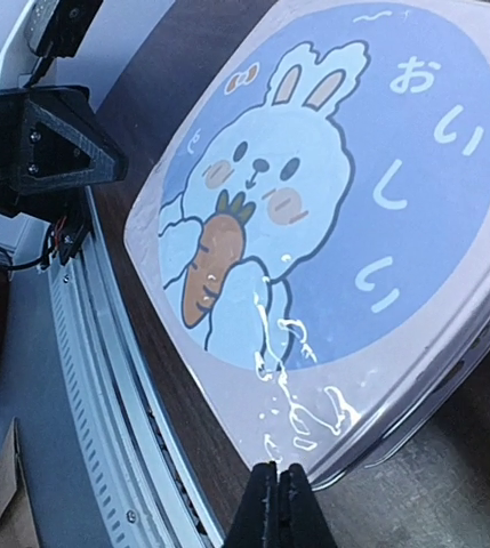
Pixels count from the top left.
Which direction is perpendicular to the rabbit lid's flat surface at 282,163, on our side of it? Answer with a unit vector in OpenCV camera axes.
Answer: (-0.68, -0.25, -0.69)
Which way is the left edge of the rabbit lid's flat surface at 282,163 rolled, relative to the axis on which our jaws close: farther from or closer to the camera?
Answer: farther from the camera
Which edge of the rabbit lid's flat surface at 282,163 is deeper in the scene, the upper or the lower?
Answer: the upper edge
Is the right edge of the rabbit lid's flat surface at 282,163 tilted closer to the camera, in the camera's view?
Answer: yep
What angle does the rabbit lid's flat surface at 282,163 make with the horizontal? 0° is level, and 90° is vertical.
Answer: 1 degree
